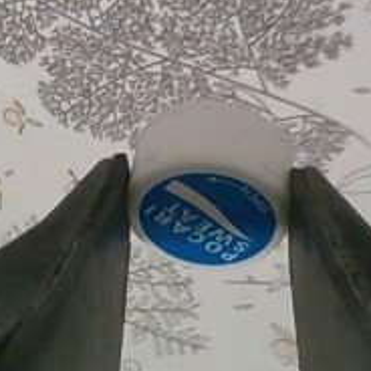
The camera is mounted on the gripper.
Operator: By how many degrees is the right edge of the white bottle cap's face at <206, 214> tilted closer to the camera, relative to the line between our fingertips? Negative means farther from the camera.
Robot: 1
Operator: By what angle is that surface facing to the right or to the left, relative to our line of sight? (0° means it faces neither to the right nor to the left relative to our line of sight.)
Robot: Left by 3 degrees.
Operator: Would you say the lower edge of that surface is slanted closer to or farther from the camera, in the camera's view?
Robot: Farther.
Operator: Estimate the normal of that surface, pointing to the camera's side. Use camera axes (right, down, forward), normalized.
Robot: [-0.06, 0.68, -0.73]
